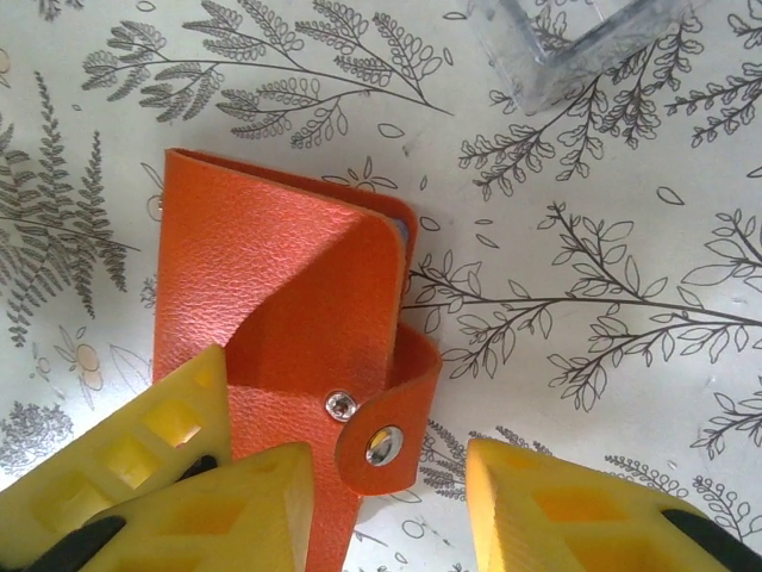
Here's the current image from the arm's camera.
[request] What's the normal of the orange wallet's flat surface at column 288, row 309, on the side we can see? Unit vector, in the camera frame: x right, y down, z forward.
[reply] (-0.41, 0.23, -0.88)
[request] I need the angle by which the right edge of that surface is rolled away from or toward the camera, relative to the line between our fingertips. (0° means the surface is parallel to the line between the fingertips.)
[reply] 24 degrees toward the camera
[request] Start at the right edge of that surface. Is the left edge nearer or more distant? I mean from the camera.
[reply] More distant
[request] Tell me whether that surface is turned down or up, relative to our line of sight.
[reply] Down
